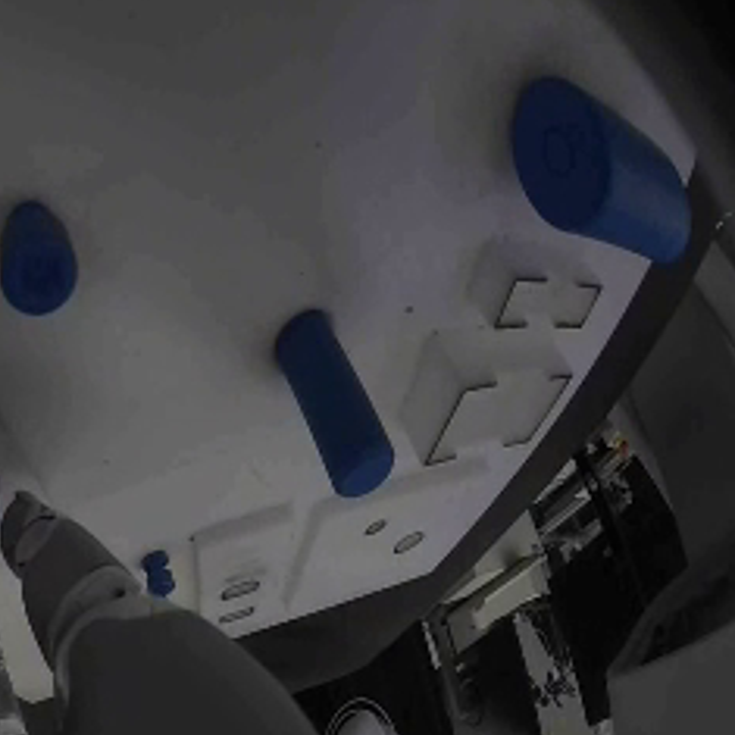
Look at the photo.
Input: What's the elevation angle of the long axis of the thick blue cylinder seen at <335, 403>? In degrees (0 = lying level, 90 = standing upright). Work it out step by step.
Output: Ends: upper <291, 320>; lower <373, 489>
Axis, lower to upper (right, down, forward): x=-0.48, y=-0.73, z=0.48
Up: x=0.47, y=0.71, z=-0.52
Result: 87 degrees
